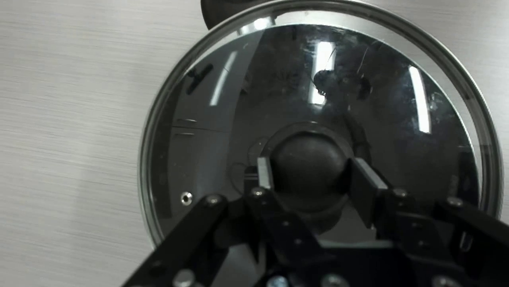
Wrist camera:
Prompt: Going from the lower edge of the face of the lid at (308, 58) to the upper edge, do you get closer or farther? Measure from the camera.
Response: farther

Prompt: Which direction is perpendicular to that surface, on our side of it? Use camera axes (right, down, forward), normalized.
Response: (-0.09, -0.09, -0.99)

